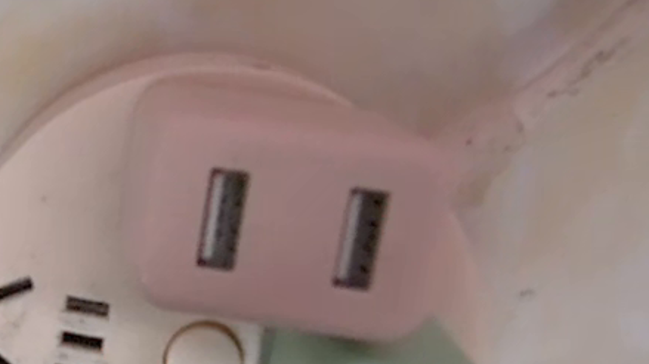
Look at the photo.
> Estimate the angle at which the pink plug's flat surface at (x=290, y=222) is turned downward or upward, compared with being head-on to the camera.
12° downward
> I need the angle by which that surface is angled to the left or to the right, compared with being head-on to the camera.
11° to the right
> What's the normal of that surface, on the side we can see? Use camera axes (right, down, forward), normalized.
(0.21, 0.17, -0.96)
